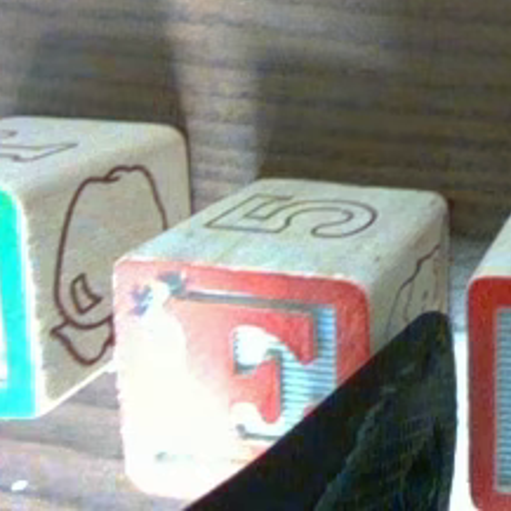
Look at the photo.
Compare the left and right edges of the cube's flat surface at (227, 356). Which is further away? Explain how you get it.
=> Normal (right, down, forward): (-0.47, 0.34, -0.81)
Result: Left.
